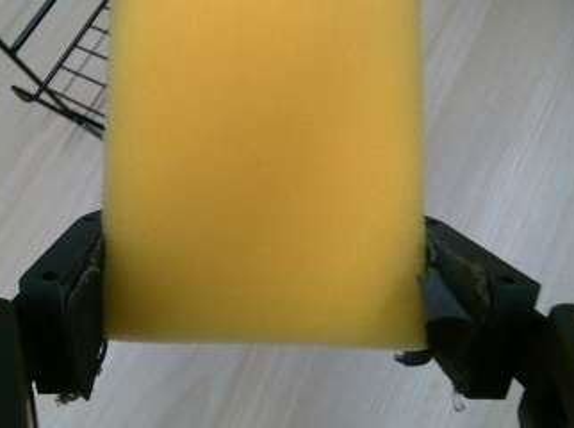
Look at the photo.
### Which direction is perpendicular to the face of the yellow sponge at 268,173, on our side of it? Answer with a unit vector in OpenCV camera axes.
(0.14, -0.05, -0.99)

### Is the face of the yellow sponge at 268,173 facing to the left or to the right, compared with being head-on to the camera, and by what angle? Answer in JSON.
{"direction": "right", "degrees": 5}

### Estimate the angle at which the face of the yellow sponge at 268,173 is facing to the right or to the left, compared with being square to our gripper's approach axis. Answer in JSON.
{"direction": "left", "degrees": 2}

